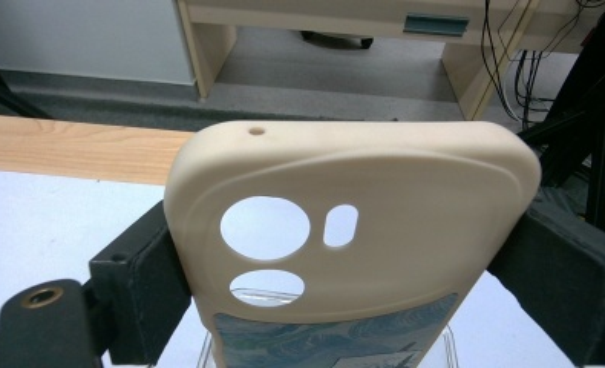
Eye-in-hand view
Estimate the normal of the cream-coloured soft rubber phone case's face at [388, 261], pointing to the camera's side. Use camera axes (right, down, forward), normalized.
[0.06, 0.53, -0.85]
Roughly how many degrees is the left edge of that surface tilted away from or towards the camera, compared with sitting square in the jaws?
Towards by 5°
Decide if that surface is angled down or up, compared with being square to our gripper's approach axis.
Down
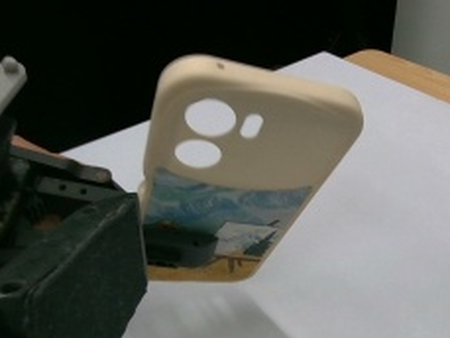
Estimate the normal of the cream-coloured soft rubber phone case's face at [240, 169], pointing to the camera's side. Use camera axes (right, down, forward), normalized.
[0.02, 0.78, -0.62]
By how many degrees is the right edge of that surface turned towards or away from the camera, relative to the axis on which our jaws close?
Away by 7°
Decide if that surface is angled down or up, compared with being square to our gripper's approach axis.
Down
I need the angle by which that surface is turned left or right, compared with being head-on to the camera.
Right by 4°
